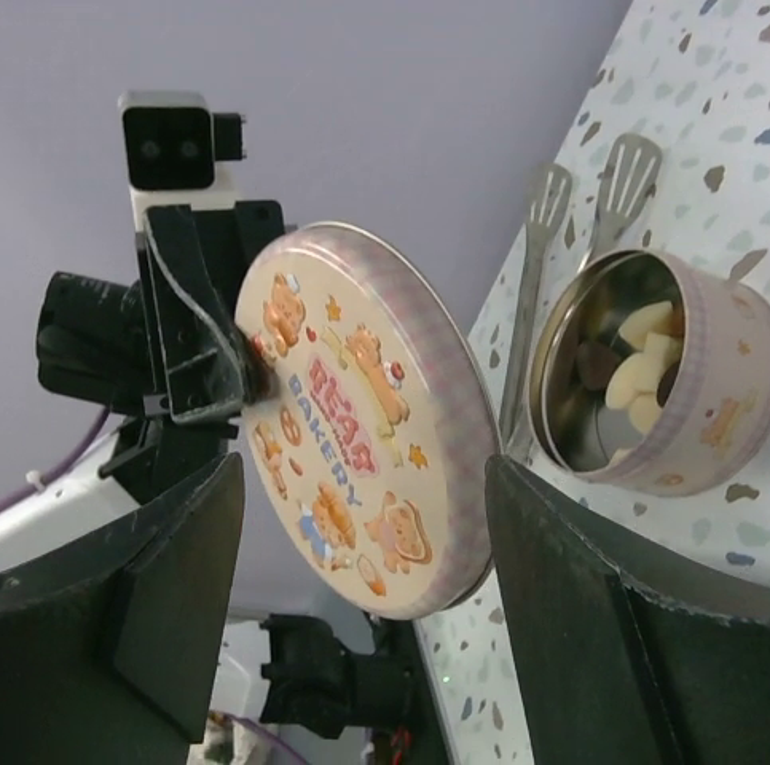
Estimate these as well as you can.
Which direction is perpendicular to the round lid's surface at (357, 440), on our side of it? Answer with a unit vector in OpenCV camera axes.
[-0.77, 0.25, -0.59]
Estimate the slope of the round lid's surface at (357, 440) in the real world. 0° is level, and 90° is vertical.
33°
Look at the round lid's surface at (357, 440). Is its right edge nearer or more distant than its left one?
nearer
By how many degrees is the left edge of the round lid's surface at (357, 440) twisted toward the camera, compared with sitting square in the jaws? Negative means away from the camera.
-52
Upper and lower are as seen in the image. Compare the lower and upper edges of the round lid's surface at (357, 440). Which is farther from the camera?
the lower edge
